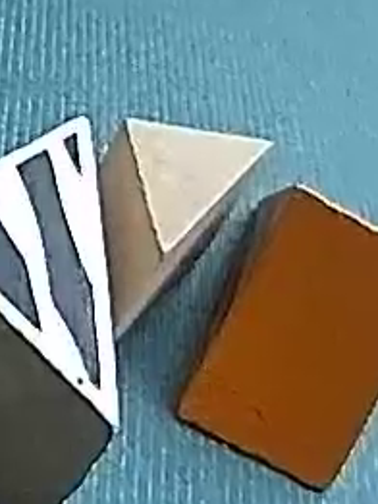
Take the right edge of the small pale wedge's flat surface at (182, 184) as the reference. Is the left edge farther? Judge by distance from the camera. no
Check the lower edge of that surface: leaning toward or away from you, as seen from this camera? toward
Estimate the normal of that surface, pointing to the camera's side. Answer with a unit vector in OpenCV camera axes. (0.40, -0.62, -0.68)
